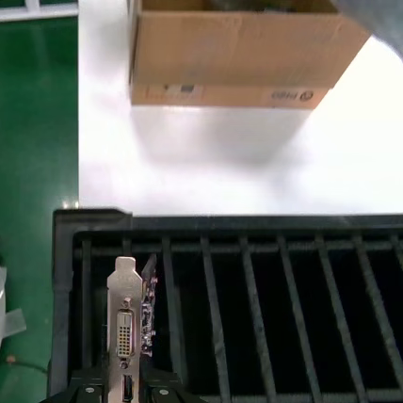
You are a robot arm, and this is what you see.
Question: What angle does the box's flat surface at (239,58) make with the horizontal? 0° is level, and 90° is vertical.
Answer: 90 degrees

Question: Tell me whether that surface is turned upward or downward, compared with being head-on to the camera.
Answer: Down

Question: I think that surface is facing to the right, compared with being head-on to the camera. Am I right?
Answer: Yes

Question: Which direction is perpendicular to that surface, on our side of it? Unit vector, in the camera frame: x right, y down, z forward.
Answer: x=0.11, y=0.88, z=-0.47

